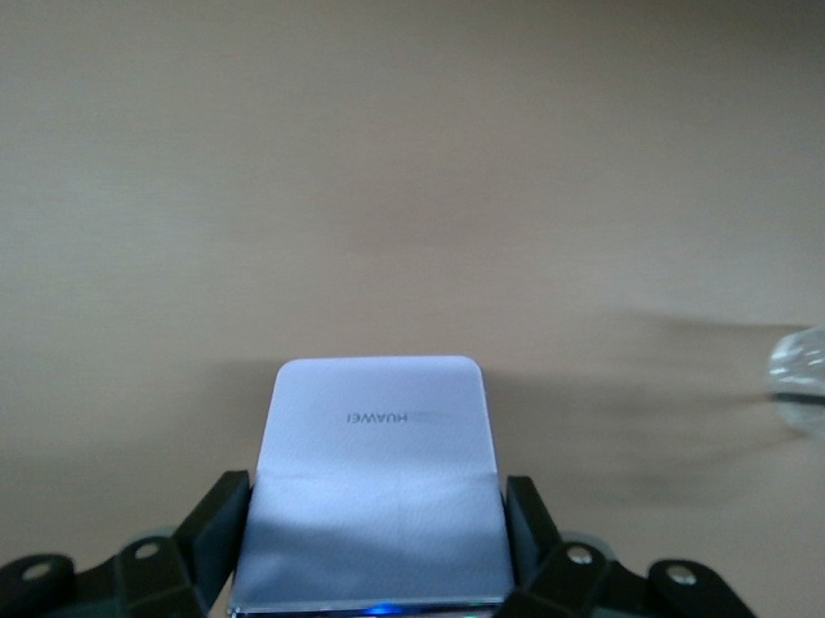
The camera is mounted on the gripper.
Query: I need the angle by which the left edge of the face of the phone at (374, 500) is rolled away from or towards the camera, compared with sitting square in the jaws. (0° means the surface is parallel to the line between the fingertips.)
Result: 0 degrees
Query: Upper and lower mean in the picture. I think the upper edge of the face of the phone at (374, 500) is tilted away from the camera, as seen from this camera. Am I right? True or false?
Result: true
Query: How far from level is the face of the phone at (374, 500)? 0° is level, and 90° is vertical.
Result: 43 degrees
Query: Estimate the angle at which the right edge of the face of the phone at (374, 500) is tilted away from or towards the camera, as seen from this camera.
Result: 5 degrees towards
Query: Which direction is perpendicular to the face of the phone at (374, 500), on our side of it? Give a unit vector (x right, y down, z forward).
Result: [-0.01, -0.69, -0.72]
